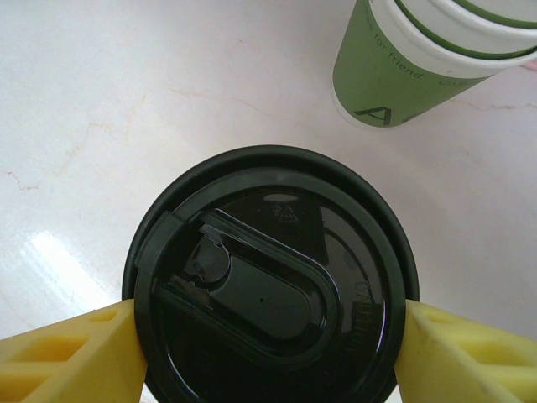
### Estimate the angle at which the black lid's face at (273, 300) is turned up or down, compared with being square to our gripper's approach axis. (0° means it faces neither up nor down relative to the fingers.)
up by 32 degrees

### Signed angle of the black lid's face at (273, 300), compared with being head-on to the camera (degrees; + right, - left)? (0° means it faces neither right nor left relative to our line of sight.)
4

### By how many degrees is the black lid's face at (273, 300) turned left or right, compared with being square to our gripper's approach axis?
right by 4 degrees

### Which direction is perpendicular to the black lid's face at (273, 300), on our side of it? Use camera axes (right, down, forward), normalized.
x=0.06, y=-0.09, z=-0.99

